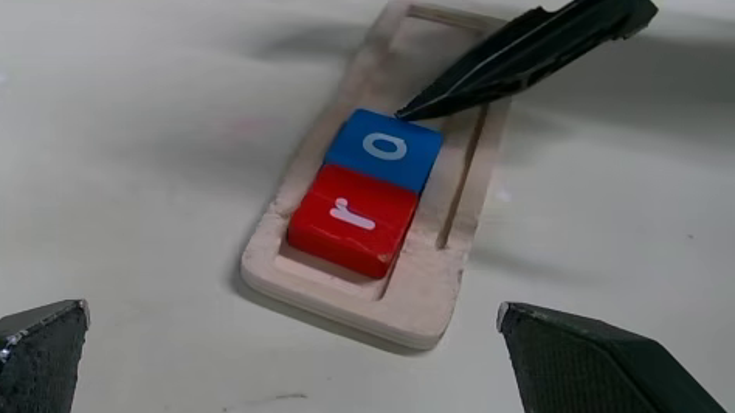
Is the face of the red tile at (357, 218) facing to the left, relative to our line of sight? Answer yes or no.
No.
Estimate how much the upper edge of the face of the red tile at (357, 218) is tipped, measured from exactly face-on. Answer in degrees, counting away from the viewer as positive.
45
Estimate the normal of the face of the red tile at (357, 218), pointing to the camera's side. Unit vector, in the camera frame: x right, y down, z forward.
x=0.22, y=-0.70, z=-0.68
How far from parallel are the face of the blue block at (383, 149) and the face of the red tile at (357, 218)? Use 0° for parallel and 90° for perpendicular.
1°.
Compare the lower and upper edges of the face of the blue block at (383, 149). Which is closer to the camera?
The lower edge.
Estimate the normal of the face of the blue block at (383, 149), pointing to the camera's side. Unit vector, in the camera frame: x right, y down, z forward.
x=0.20, y=-0.72, z=-0.67
